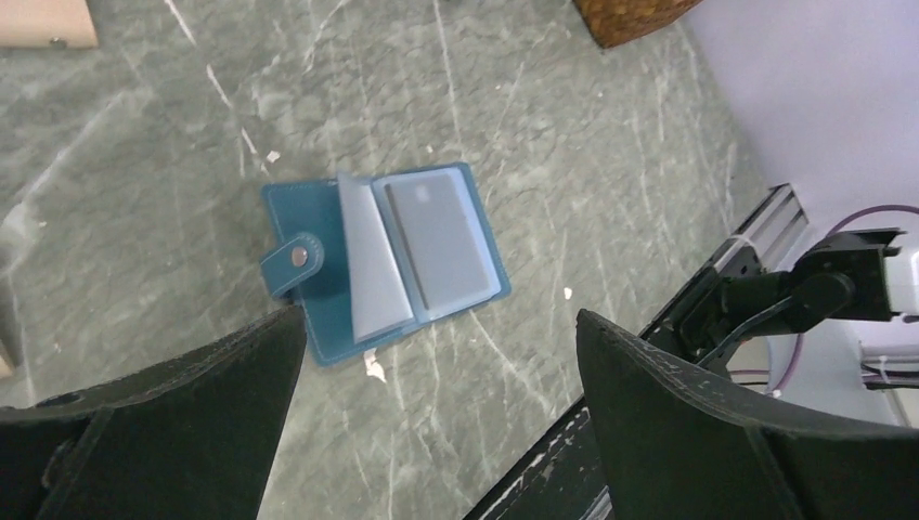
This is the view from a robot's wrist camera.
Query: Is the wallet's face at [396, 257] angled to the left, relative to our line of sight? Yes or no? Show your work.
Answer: Normal (right, down, forward): x=0.58, y=-0.29, z=-0.76
Result: no
